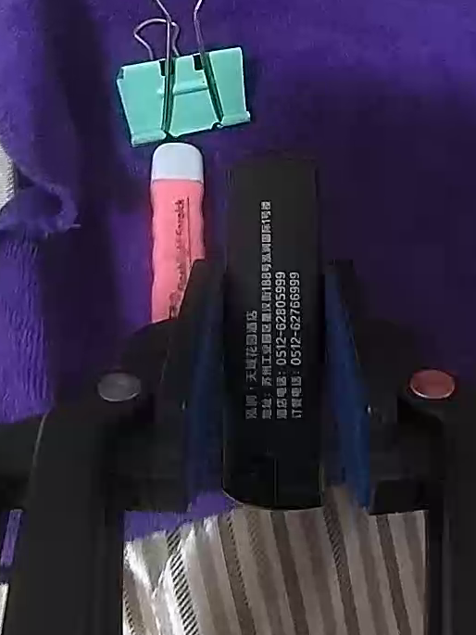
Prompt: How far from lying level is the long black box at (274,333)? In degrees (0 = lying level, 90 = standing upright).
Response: 0°

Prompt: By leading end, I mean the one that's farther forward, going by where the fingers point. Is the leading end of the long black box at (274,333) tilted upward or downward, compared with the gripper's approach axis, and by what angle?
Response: Up by 44°

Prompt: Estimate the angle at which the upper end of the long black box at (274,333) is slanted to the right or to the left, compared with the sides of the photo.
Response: Left by 2°

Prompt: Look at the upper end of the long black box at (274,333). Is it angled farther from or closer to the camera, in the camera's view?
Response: Farther

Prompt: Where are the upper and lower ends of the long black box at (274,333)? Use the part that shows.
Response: (266,154) and (282,510)

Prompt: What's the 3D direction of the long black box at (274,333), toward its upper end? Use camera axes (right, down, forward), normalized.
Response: [-0.02, -0.98, 0.21]

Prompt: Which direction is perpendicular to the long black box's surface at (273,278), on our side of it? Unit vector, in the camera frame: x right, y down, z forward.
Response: [0.02, -0.24, -0.97]

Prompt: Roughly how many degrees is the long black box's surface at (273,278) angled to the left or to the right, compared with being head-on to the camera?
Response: Right by 5°

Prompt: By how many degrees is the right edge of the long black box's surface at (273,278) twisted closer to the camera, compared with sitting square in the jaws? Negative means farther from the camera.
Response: -4

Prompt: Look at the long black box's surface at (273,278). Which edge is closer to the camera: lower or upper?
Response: Lower

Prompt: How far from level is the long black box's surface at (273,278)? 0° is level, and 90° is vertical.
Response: 7°

